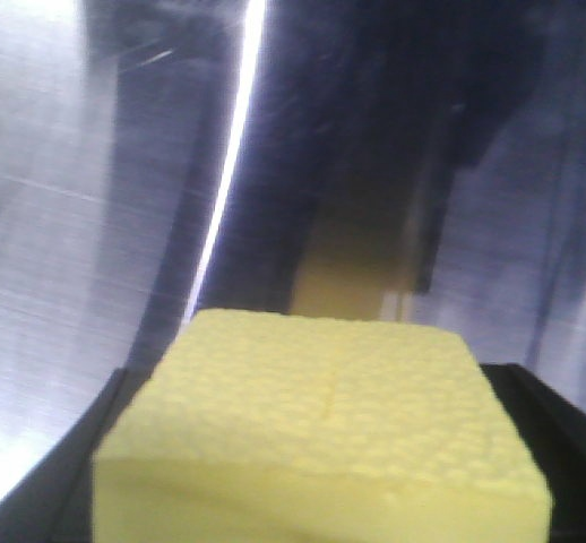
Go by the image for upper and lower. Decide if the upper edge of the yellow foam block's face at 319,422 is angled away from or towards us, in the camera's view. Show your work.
Normal (right, down, forward): x=0.06, y=-0.95, z=-0.32
Result: Away.
